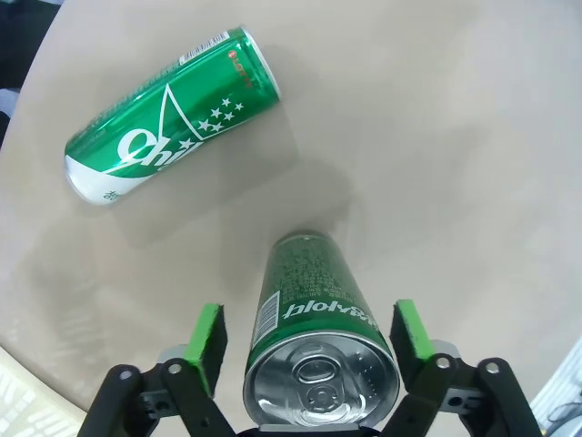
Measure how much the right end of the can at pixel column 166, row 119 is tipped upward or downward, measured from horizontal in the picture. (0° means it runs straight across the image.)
34 degrees up

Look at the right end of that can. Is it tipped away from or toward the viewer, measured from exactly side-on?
Toward

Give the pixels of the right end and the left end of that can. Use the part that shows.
column 264, row 59 and column 75, row 189

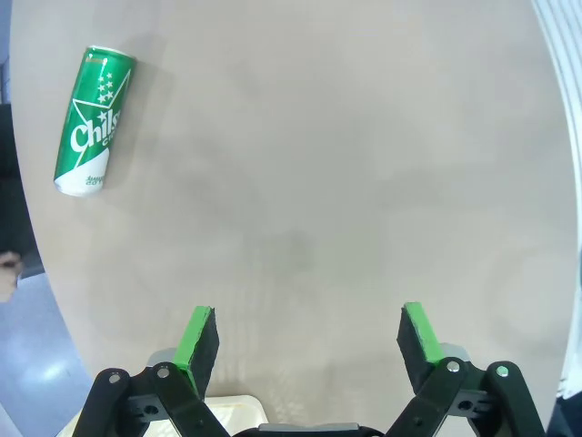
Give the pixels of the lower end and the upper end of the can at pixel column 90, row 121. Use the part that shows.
column 80, row 196 and column 107, row 48

